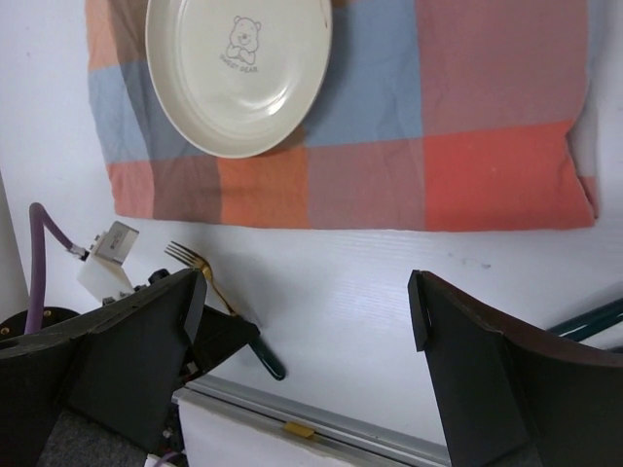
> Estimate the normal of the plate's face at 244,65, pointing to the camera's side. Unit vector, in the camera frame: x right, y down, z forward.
[-0.49, 0.22, -0.84]
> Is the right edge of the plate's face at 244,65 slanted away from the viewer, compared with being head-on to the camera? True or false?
False
